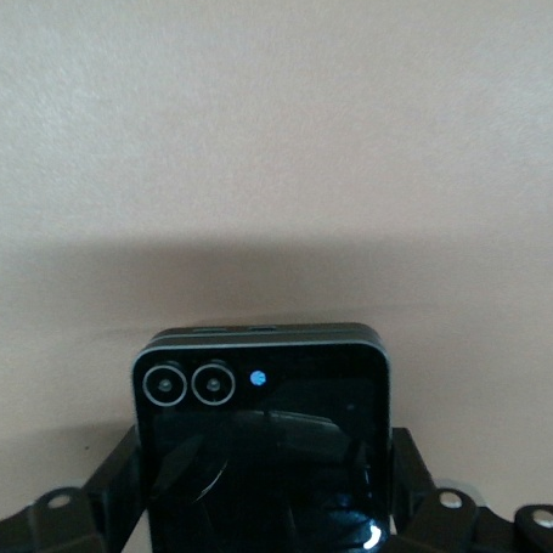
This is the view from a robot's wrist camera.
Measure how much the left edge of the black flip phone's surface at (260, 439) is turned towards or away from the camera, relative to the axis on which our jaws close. towards by 2°
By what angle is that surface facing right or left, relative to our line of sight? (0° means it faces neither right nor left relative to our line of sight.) left by 2°
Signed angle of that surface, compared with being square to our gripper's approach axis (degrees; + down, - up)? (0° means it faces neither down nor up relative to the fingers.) 1
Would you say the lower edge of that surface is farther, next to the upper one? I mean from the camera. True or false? true
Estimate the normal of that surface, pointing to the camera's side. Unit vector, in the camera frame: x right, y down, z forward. [-0.01, 0.13, -0.99]
